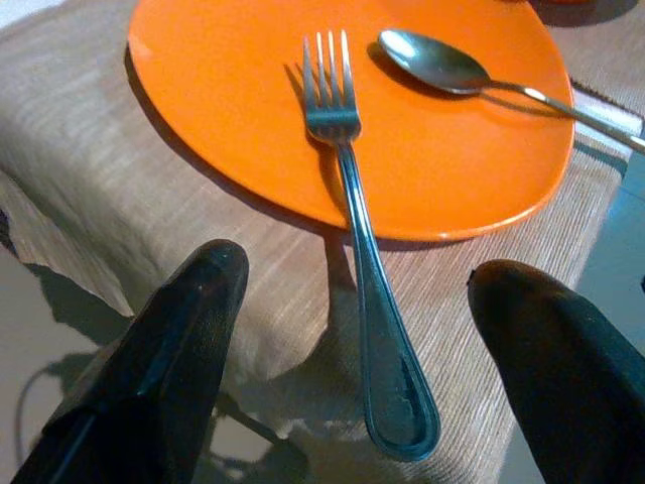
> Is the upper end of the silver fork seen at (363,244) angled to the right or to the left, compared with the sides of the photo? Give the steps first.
Ends: upper (314,34); lower (413,460)
Result: left
